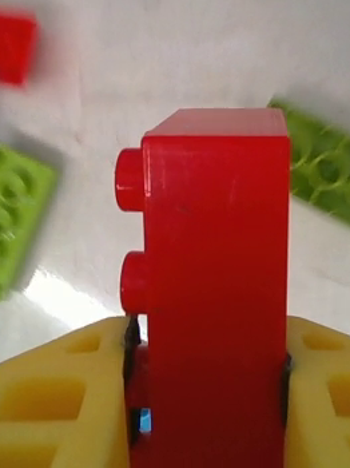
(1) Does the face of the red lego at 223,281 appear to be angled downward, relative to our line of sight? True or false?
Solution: True.
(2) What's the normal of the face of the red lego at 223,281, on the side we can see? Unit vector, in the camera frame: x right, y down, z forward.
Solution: (-0.17, 0.28, -0.95)
